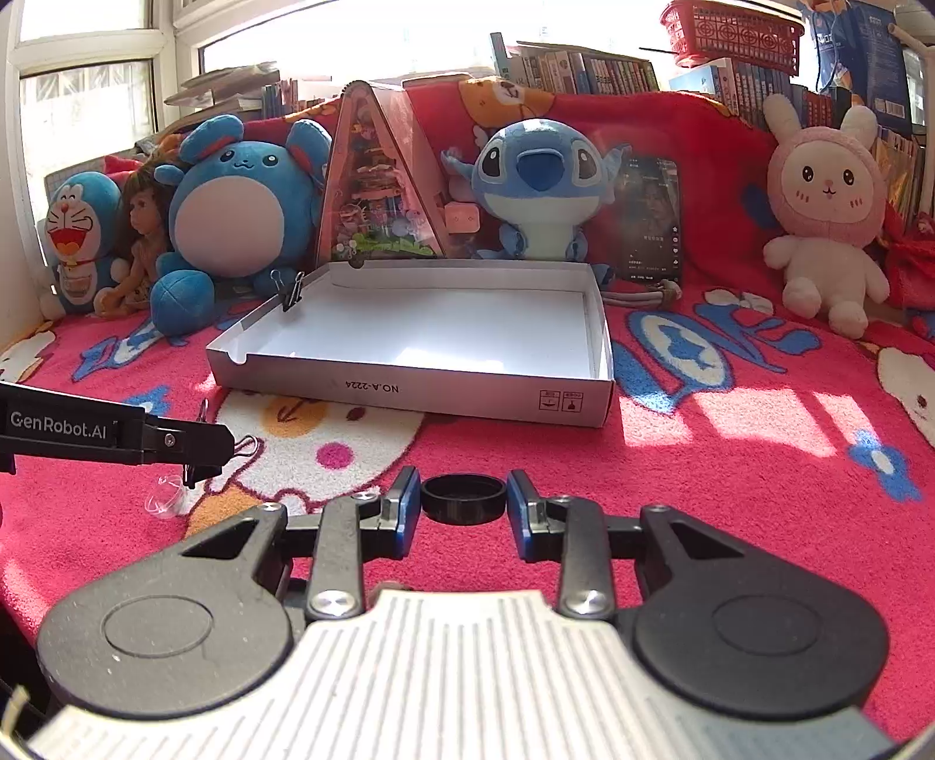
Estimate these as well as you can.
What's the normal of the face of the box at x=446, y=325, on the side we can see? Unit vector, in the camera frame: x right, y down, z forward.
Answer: [-0.03, -0.83, -0.56]
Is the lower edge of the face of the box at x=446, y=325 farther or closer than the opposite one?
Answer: closer
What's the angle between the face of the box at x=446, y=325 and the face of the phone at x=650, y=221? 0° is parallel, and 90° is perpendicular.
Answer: 66 degrees
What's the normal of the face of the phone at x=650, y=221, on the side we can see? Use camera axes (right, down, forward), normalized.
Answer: [-0.15, 0.18, -0.97]
